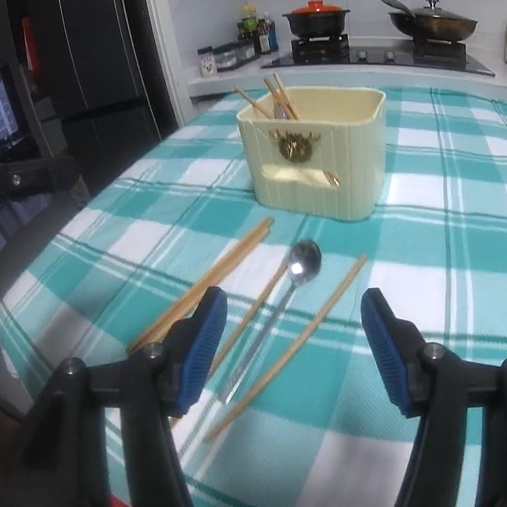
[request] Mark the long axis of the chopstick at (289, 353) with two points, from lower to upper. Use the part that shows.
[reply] (204, 442) and (366, 256)
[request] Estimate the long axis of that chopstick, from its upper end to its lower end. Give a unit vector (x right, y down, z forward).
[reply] x=-0.68, y=0.62, z=-0.40
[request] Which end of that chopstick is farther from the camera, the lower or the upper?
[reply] Upper
